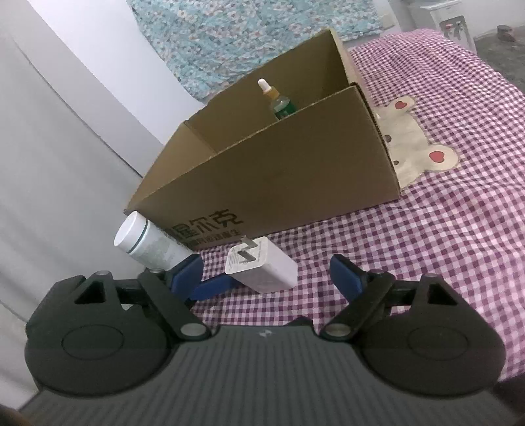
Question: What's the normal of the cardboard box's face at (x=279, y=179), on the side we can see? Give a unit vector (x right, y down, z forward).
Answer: (-0.16, 0.78, -0.61)

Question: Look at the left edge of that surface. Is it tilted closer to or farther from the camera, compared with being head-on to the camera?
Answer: Farther.

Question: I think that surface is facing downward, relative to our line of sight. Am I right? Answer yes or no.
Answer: Yes.

